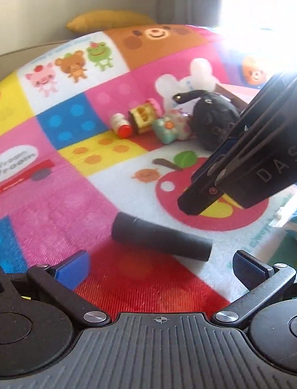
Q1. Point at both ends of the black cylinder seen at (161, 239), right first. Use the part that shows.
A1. (210, 251) and (112, 226)

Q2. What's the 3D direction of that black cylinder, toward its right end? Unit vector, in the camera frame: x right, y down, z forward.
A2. (0.96, 0.25, -0.11)

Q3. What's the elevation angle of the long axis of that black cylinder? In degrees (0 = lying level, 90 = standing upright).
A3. 8 degrees

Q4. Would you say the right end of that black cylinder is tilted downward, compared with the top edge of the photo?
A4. yes

